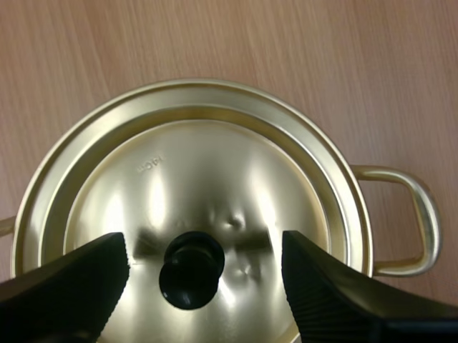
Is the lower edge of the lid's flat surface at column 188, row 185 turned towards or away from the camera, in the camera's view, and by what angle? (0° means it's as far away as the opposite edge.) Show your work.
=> Normal (right, down, forward): (0.01, 0.02, -1.00)
Result: Away from the camera by 4°
